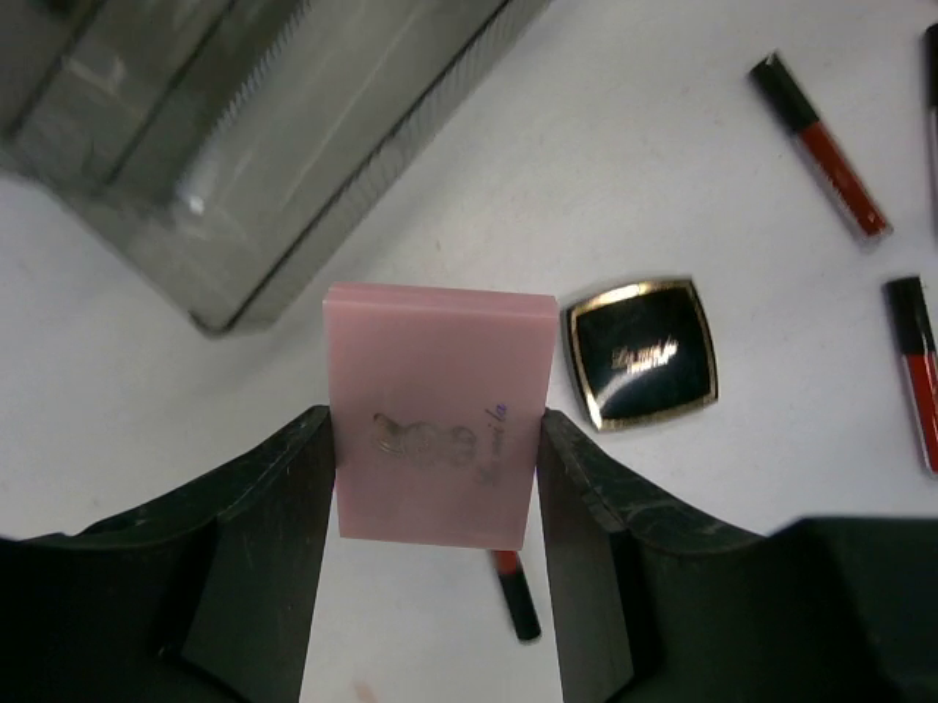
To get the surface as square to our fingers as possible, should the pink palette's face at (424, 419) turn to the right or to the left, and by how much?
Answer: Turn it 2° right
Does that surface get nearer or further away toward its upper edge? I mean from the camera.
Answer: Nearer
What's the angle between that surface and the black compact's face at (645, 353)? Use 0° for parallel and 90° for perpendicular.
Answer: 22°
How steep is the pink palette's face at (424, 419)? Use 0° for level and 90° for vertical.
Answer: 23°
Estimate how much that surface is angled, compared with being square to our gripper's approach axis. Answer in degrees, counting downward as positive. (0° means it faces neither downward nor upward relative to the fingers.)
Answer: -24
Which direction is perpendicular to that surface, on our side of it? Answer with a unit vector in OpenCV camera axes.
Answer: [-0.02, 0.44, -0.90]
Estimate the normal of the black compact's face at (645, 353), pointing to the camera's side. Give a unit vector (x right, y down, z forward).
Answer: [0.00, 0.08, -1.00]
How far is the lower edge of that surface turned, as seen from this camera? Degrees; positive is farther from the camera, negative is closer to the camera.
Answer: 5
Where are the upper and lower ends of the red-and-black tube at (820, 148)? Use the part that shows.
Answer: (761, 60) and (880, 237)
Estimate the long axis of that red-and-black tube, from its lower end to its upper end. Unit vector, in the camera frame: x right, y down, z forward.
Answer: [-0.61, -0.78, -0.10]
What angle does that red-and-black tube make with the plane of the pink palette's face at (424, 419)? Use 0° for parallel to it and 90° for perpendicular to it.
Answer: 14°
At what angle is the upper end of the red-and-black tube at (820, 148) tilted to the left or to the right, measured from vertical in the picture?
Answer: 34° left
